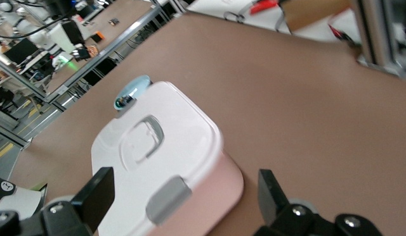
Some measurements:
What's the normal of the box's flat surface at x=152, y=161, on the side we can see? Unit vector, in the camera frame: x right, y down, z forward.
(-0.53, -0.60, -0.60)
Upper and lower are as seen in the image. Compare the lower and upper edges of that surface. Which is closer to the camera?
Lower
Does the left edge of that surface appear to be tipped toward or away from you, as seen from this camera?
Away
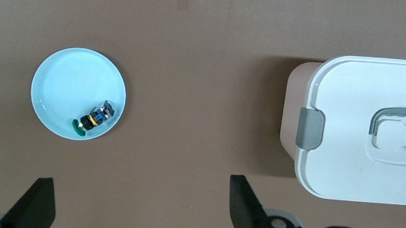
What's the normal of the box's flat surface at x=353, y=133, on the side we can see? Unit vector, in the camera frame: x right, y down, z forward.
(0.15, 0.27, -0.95)
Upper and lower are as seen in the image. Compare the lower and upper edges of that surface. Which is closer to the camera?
Upper
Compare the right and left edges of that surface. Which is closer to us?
Left
